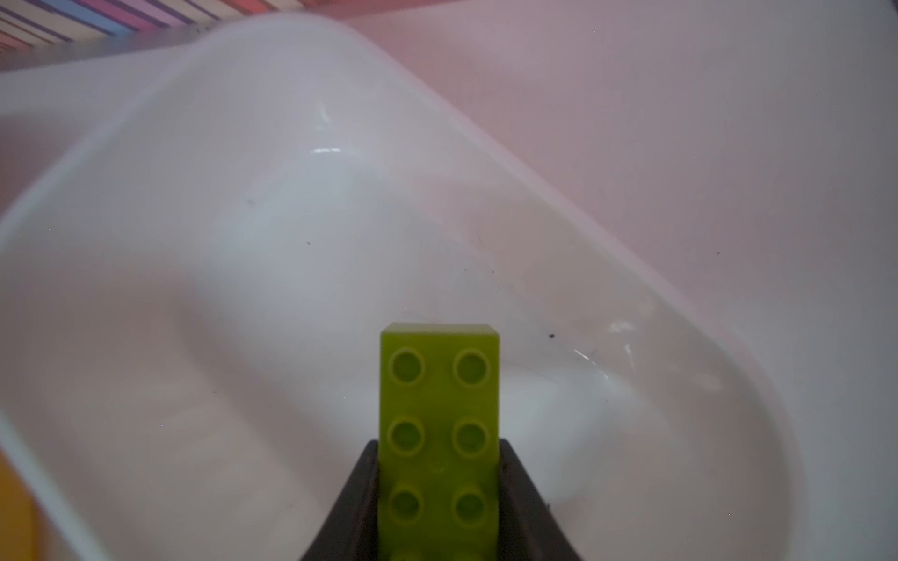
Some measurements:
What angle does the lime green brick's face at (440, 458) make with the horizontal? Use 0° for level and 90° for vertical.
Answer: 4°
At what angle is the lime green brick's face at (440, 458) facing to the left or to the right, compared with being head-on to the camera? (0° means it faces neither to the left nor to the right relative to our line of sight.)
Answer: 2° right
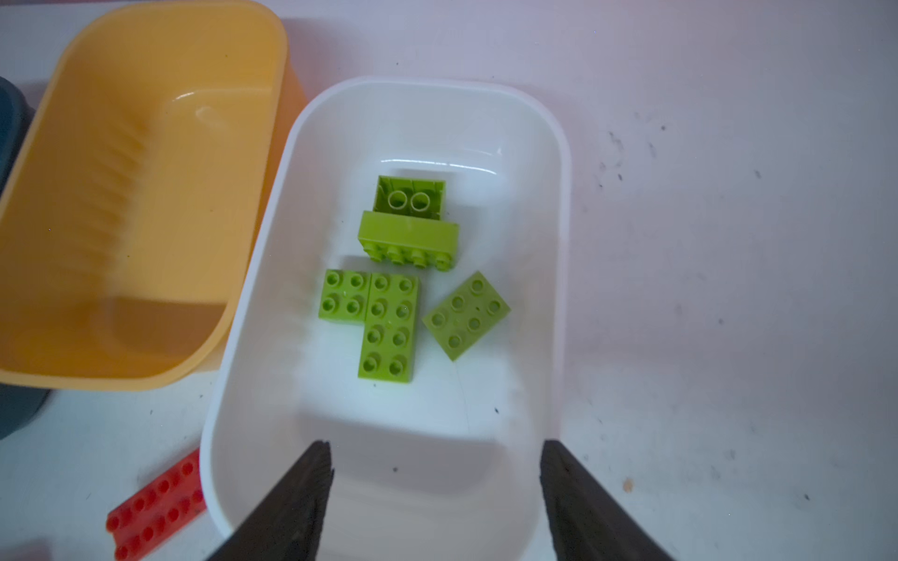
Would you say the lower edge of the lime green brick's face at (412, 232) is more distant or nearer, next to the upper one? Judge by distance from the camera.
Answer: nearer
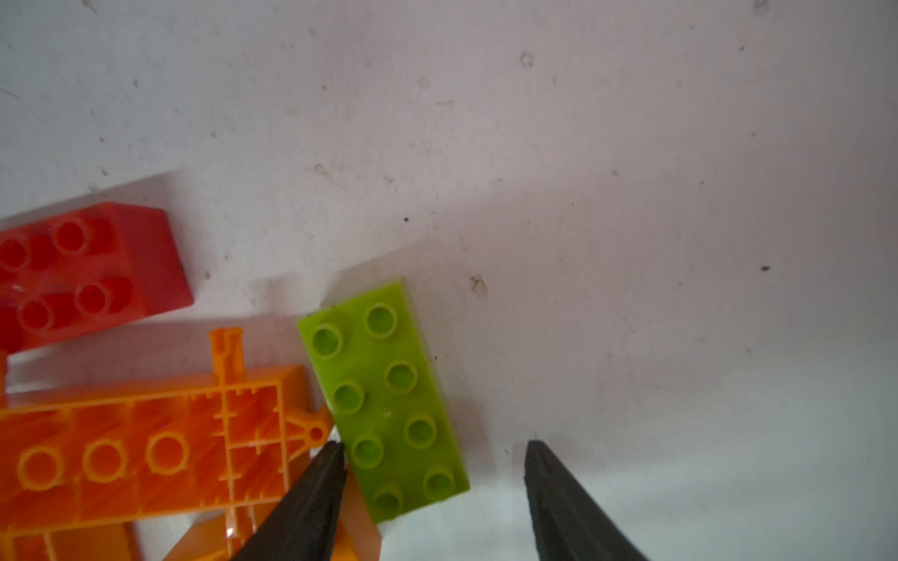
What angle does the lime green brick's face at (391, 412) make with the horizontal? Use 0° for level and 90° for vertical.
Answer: 1°
